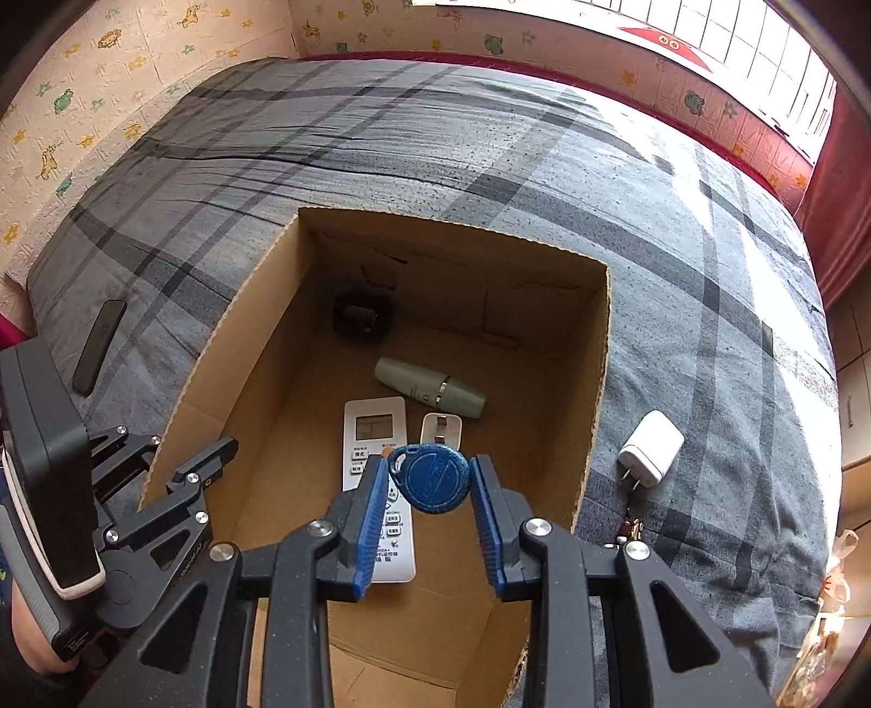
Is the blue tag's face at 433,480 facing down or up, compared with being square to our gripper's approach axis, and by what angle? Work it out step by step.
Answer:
Normal (right, down, forward): [-0.15, -0.29, -0.95]
Fingers: [-0.02, -0.18, 0.98]
Result: 28° up
